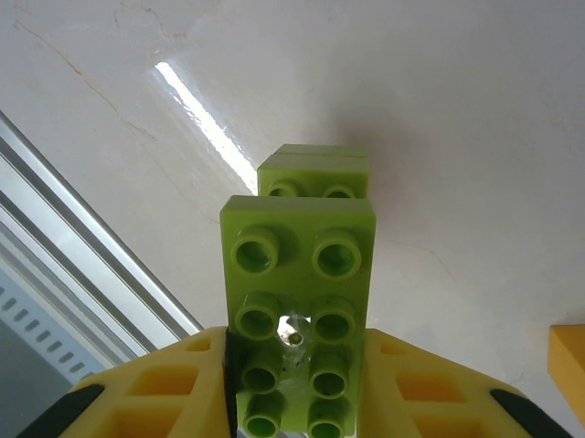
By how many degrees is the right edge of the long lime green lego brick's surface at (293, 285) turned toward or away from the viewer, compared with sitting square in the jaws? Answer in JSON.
{"direction": "toward", "degrees": 4}
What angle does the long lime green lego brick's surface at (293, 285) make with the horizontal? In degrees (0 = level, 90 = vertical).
6°
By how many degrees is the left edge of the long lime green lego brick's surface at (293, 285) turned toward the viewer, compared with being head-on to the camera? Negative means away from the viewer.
-5
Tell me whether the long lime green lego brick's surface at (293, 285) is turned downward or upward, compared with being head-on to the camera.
down
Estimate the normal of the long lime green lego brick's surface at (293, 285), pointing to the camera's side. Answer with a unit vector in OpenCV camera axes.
[-0.08, 0.33, -0.94]
